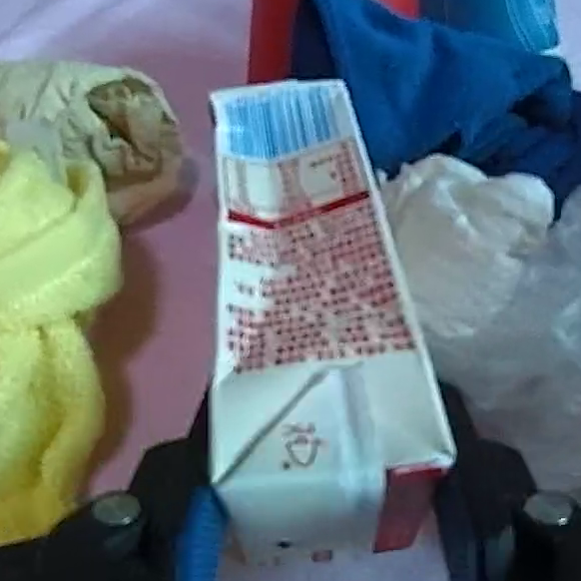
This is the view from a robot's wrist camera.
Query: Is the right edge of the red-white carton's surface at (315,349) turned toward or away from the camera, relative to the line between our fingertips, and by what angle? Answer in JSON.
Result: {"direction": "toward", "degrees": 5}
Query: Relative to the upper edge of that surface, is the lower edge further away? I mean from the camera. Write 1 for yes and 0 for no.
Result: 0
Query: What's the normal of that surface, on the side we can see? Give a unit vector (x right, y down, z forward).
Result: (-0.11, -0.65, -0.76)
